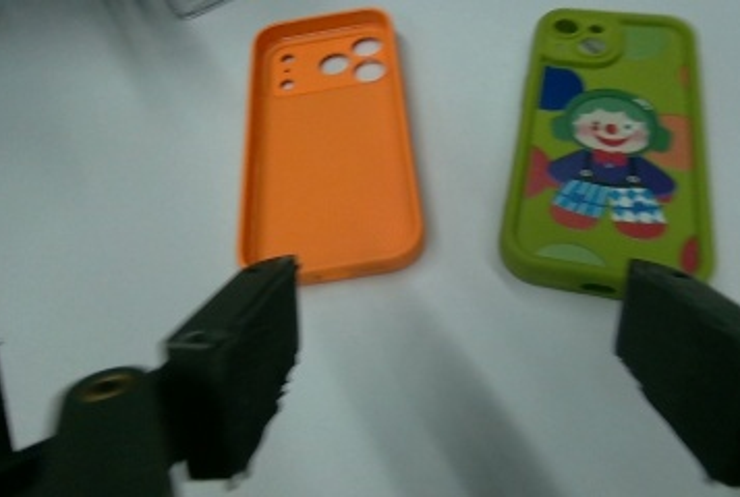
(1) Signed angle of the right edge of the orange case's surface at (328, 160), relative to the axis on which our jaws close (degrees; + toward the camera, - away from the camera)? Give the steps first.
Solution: Normal (right, down, forward): x=-0.19, y=-0.47, z=-0.86
Line between the fingertips: x=1.00, y=0.01, z=-0.09
Result: 7
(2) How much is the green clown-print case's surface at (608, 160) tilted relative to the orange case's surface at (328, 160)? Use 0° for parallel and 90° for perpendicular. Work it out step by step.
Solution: Normal (right, down, forward): x=-0.18, y=-0.48, z=-0.86
Other normal: x=-0.19, y=-0.47, z=-0.86
Result: 1 degree.
